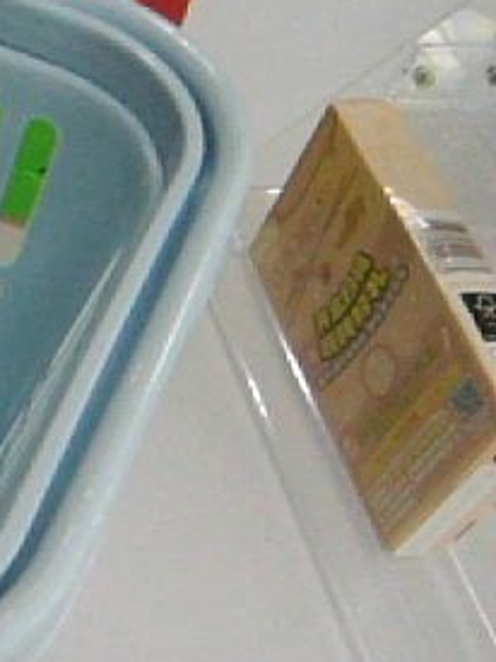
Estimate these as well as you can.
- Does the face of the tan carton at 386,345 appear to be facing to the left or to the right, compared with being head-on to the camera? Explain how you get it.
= Normal (right, down, forward): (-0.88, 0.00, -0.48)
Result: To the left.
